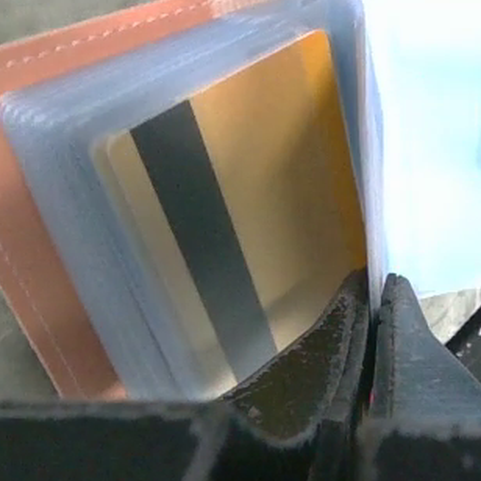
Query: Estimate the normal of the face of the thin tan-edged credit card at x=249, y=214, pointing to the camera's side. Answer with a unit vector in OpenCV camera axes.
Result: (0.56, 0.29, -0.77)
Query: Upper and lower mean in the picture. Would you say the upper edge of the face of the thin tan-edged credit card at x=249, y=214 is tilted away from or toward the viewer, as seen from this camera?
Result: toward
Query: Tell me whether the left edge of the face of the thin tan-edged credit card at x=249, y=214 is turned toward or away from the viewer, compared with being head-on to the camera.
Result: toward
